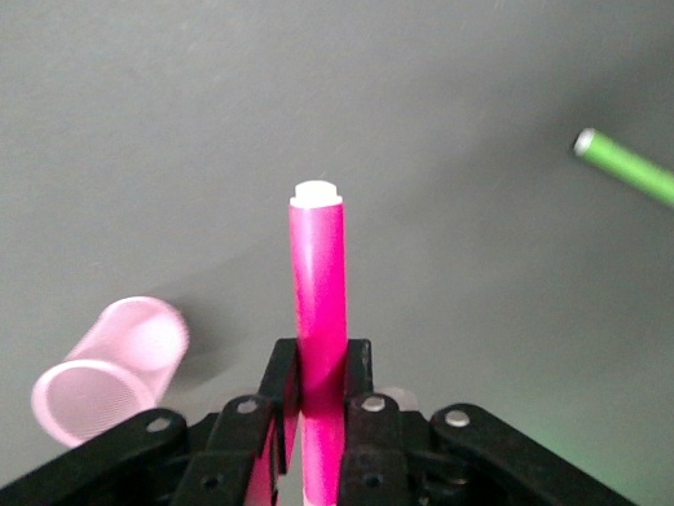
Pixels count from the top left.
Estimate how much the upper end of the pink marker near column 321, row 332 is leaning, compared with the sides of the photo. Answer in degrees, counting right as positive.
-2
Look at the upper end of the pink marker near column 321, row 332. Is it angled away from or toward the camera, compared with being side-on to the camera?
toward
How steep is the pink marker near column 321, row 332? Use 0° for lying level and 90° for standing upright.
8°
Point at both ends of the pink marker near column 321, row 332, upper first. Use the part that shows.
column 317, row 181 and column 326, row 505
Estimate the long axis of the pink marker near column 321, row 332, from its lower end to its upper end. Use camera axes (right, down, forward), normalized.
[-0.02, -0.95, -0.32]
